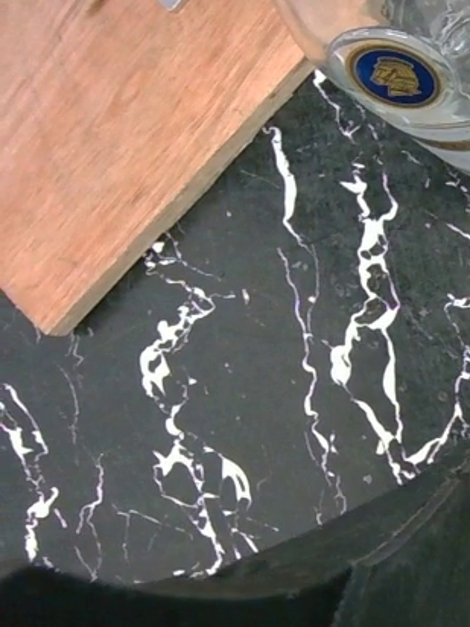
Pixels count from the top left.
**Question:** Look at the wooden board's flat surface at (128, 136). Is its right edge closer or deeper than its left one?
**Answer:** closer

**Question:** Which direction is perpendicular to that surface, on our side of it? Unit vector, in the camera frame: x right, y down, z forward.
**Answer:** x=-0.56, y=-0.01, z=-0.83

